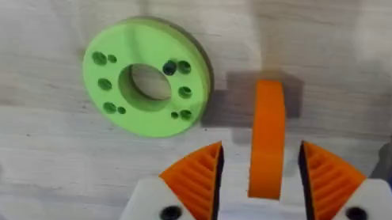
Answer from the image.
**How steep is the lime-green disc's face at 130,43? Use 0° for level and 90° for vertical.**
0°.

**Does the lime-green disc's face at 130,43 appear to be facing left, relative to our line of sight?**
Yes.

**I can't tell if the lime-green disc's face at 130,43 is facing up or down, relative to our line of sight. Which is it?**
Down.

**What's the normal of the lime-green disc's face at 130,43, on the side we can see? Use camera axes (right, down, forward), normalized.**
(-0.20, 0.48, -0.86)

